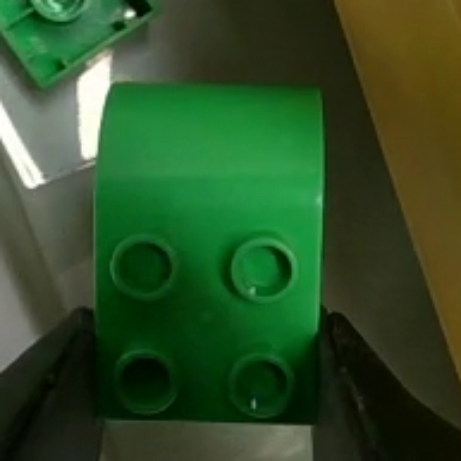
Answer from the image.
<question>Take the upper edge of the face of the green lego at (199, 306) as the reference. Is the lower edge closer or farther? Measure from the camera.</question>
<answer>farther</answer>
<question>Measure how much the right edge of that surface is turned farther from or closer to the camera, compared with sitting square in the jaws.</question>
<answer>closer by 1°</answer>
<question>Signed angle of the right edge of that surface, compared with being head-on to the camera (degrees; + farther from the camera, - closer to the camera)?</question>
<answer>-4</answer>
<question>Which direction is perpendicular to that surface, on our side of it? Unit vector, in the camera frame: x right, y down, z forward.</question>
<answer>[-0.04, 0.19, -0.98]</answer>
